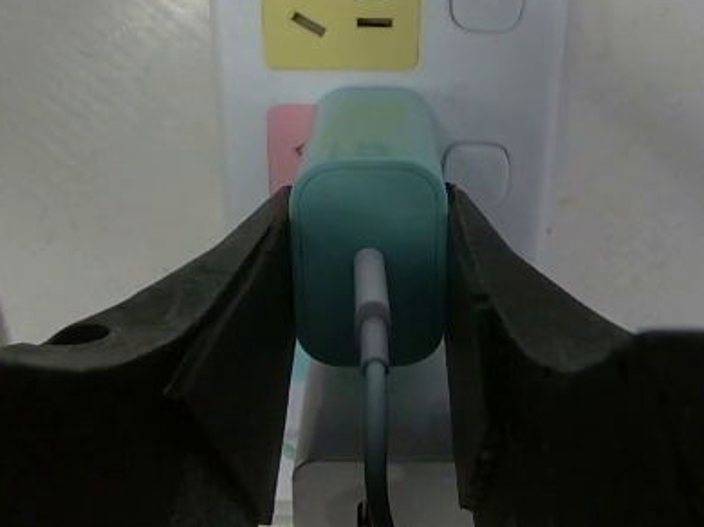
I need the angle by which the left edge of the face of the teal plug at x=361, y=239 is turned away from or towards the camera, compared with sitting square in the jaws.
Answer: 3 degrees towards.
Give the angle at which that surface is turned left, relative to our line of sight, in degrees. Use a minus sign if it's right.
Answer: 0
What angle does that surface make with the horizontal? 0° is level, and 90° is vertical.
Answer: 9 degrees.
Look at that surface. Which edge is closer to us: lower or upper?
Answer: Upper.
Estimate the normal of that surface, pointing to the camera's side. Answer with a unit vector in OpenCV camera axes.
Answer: x=-0.02, y=0.40, z=-0.92
